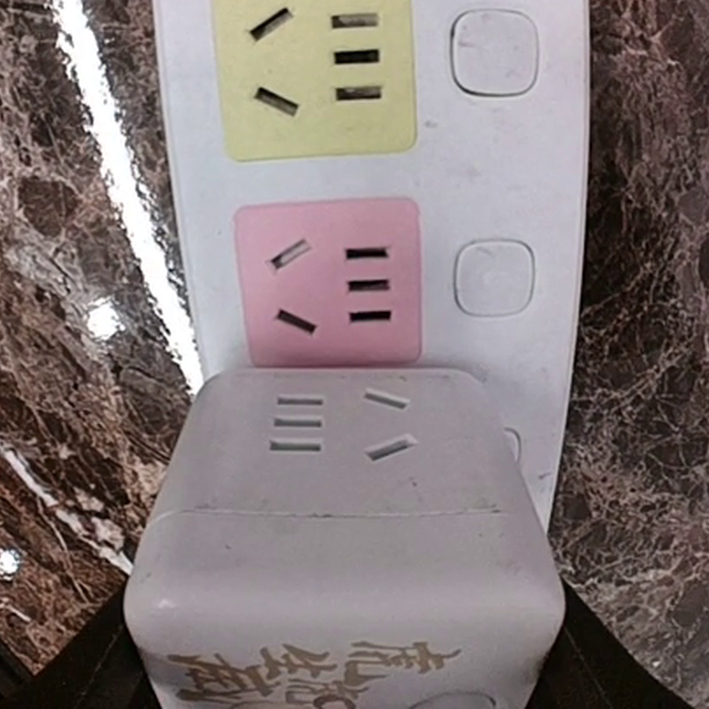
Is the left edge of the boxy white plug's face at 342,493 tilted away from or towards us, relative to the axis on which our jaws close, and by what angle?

1 degree towards.

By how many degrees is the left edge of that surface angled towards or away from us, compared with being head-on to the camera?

1 degree towards.

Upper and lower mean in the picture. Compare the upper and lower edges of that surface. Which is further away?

Upper.

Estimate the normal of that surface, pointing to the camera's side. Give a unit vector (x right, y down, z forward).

x=0.02, y=-0.87, z=-0.50

